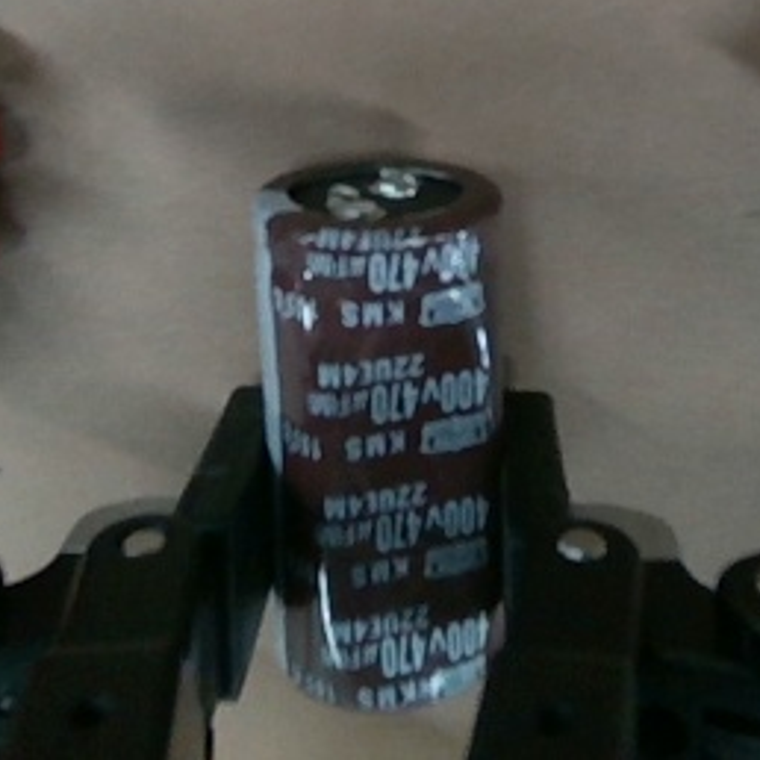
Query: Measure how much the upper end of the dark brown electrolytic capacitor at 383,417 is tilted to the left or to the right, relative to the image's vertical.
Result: 3° to the left.
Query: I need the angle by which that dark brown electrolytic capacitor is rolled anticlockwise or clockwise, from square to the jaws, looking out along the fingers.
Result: 1° anticlockwise.
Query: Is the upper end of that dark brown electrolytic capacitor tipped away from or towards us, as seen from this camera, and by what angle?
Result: 23° towards us.
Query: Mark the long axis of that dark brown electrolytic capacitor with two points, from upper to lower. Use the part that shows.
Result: 369,160 and 399,708
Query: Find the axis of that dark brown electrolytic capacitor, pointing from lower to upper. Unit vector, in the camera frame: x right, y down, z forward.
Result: [-0.06, -0.94, -0.34]
